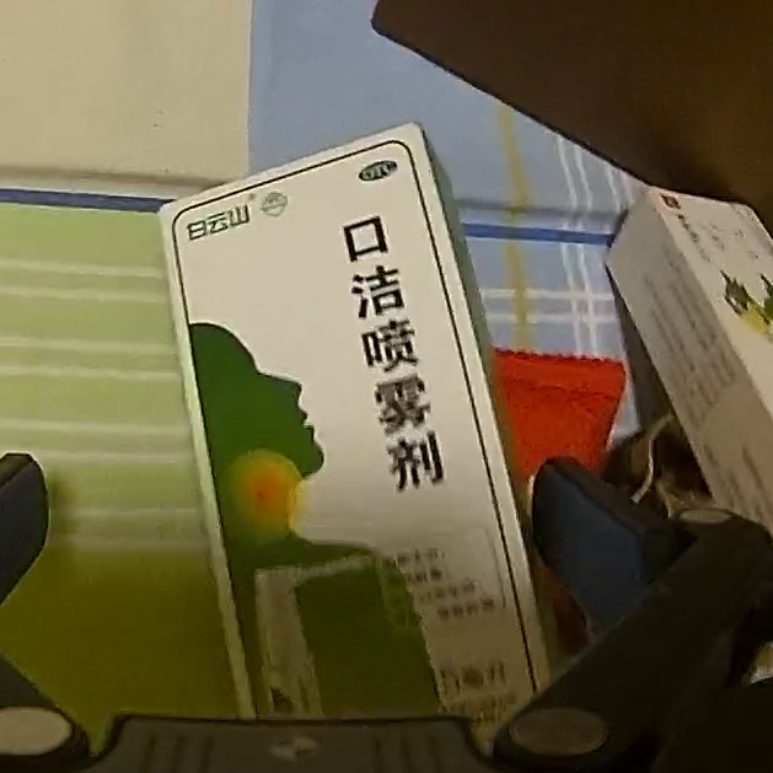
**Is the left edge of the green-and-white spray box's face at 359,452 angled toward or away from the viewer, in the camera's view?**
away

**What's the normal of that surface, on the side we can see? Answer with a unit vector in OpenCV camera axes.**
(-0.25, -0.15, -0.96)

